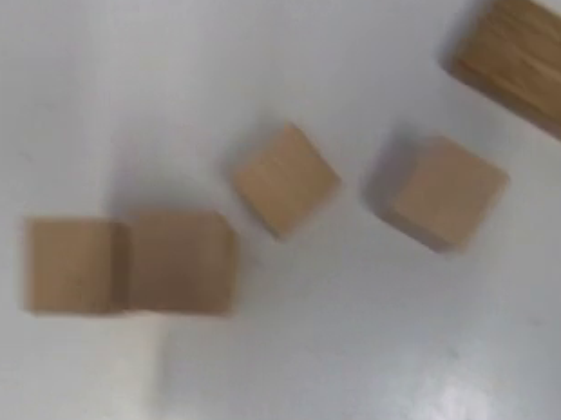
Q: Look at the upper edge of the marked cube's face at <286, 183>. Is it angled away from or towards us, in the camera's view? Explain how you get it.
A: Normal (right, down, forward): x=0.02, y=-0.11, z=-0.99
Result: Away
